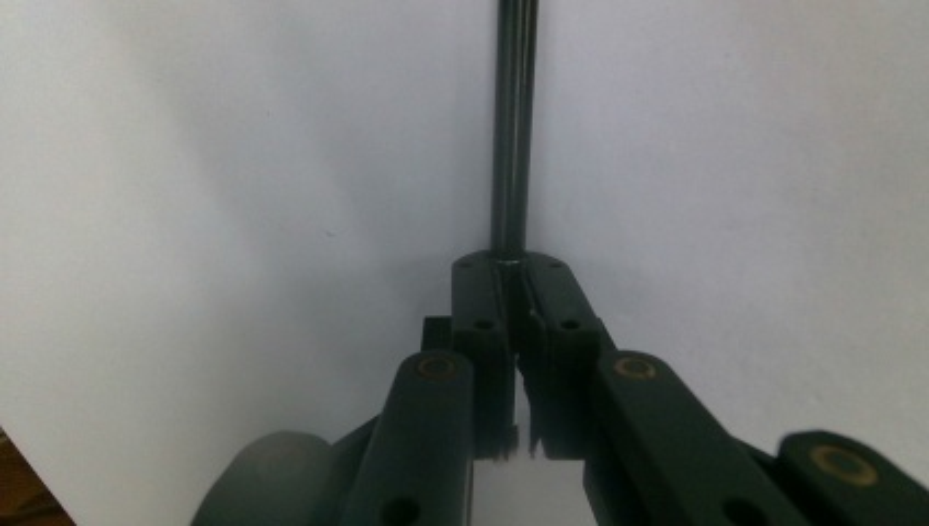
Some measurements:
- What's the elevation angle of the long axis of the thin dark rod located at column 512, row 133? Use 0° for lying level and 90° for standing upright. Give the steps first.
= Ends: upper column 518, row 0; lower column 507, row 251
Axis, lower to upper (right, down, forward): x=0.02, y=-0.96, z=-0.29
Up: x=-0.04, y=0.29, z=-0.96
Result: 0 deg
